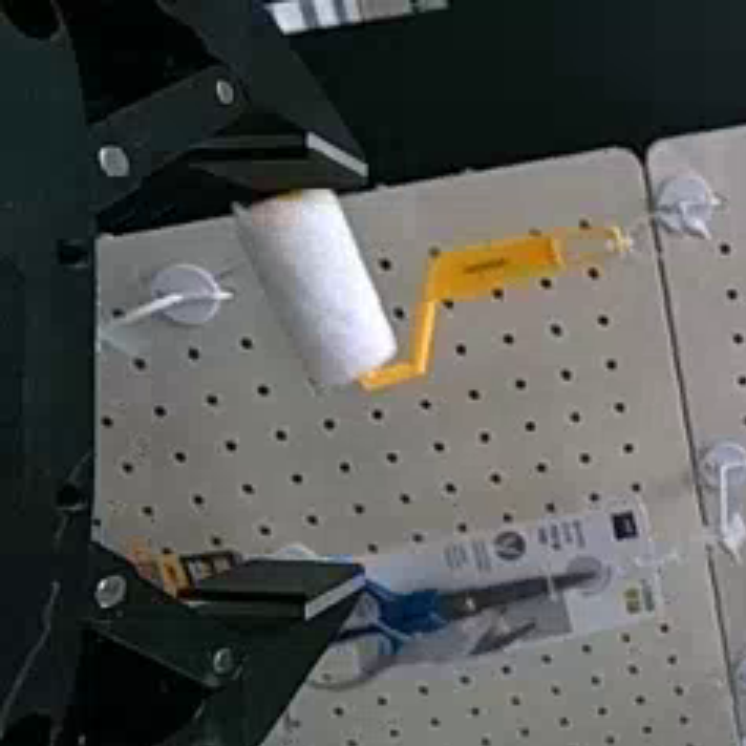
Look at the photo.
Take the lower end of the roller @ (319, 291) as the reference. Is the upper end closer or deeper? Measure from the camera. Closer
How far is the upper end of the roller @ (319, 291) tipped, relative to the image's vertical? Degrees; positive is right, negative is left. -25
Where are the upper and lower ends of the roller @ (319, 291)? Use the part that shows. (276, 197) and (360, 378)
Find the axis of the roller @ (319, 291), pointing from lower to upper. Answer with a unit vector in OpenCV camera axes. [-0.37, -0.87, -0.33]
